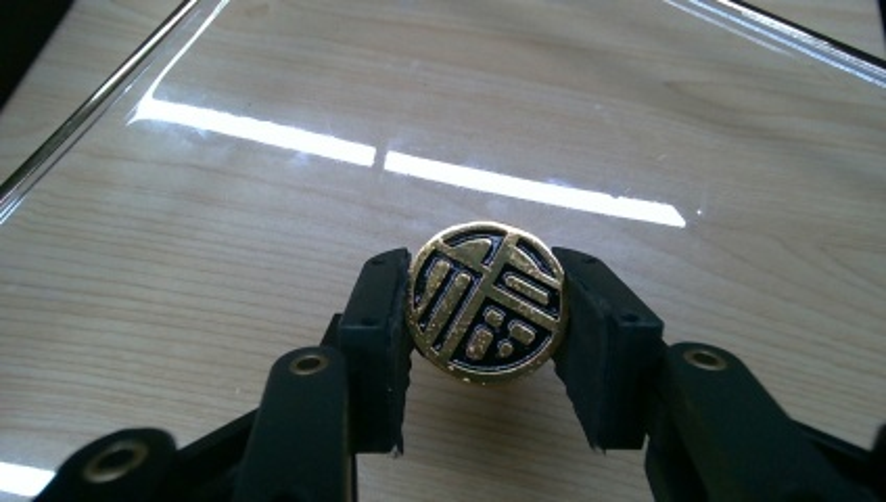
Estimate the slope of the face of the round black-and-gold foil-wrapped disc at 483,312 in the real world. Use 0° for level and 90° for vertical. 7 degrees.
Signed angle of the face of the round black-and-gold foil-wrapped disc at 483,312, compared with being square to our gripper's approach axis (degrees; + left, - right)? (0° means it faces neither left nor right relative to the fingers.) 4
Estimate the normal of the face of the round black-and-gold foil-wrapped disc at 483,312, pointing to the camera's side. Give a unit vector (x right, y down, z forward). (-0.05, -0.23, -0.97)
